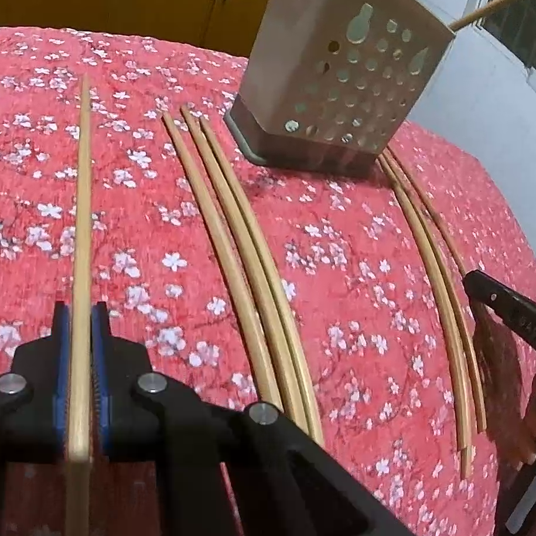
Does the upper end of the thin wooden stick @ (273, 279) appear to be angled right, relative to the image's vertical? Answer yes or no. no
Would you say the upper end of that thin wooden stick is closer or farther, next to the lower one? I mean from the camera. farther
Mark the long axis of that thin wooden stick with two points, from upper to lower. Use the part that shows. (201, 118) and (319, 447)
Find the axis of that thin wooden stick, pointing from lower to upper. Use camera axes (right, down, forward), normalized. (-0.34, -0.84, 0.43)
